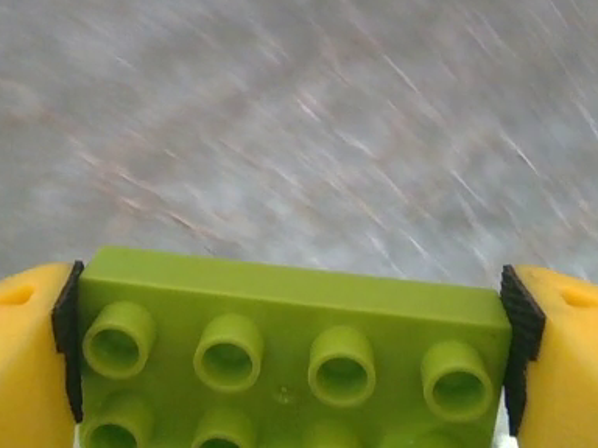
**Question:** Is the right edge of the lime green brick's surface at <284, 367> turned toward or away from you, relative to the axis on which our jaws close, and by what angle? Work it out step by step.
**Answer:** Normal (right, down, forward): x=-0.07, y=0.39, z=-0.92
Line between the fingertips: x=1.00, y=0.00, z=0.00
Result: 4 degrees toward me.

